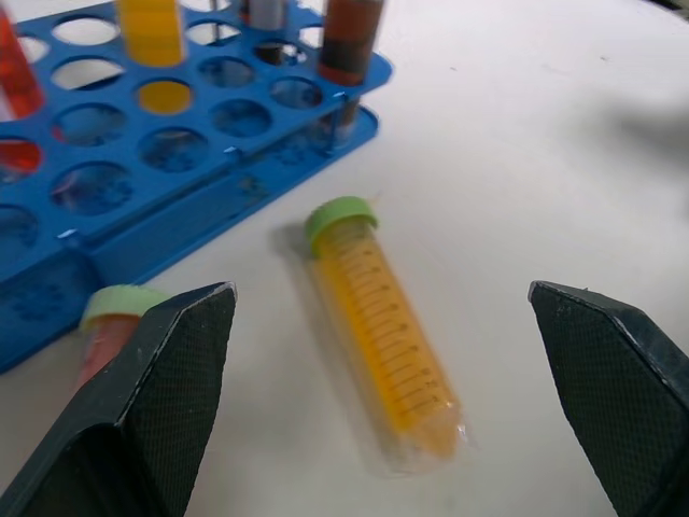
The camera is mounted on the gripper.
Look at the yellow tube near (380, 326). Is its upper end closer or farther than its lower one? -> farther
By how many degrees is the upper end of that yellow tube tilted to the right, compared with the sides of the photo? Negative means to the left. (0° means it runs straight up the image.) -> -23
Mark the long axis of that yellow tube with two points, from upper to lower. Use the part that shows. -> (329, 202) and (438, 463)
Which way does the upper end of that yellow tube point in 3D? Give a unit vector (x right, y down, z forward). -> [-0.33, -0.81, 0.48]
